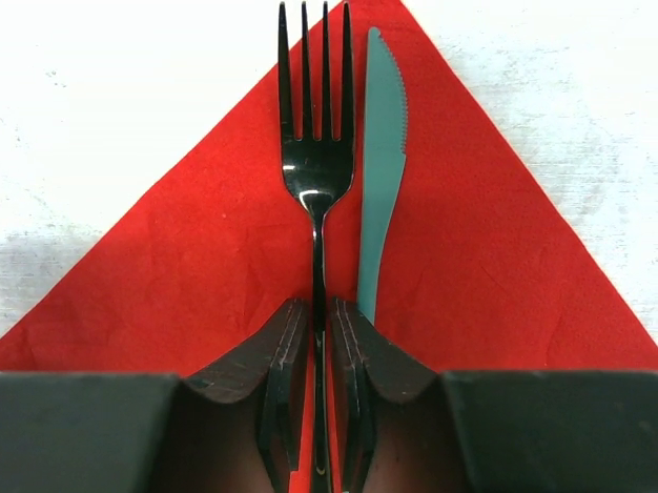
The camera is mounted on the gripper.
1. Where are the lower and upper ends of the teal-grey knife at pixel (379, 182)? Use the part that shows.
(366, 321) and (393, 27)
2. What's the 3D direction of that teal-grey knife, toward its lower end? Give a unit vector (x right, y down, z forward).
(-0.06, 0.96, 0.29)
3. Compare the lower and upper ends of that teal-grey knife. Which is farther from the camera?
Lower.
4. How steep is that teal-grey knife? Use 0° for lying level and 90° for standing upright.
0 degrees.
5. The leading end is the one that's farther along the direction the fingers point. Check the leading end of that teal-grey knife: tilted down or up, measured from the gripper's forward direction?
Up.
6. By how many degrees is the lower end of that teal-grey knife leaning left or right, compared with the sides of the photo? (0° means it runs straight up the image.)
Left by 5 degrees.
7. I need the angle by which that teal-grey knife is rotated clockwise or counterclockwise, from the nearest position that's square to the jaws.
Clockwise by 3 degrees.
